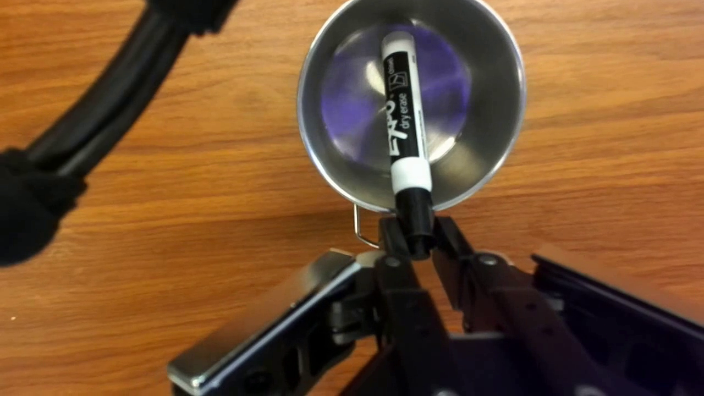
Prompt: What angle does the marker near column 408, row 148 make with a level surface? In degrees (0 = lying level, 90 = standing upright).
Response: 39 deg

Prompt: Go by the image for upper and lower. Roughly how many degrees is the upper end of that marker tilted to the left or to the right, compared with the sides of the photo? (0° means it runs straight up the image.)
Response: 6 deg left

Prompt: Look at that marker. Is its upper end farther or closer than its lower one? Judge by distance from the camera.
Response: Farther

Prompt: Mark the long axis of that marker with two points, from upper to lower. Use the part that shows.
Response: column 396, row 31 and column 420, row 259

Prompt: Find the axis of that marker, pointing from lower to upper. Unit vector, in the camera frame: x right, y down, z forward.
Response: x=-0.03, y=-0.90, z=0.42

